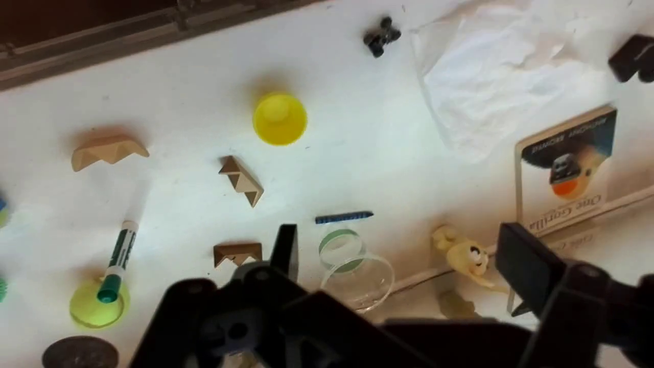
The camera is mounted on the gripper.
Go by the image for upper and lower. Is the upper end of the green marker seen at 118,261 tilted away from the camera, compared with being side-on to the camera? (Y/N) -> Y
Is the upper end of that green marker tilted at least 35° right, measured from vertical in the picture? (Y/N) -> N
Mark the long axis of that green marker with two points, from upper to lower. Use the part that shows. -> 131,221 and 105,303
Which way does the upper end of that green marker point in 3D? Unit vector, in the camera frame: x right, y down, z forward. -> [-0.25, -0.47, 0.84]
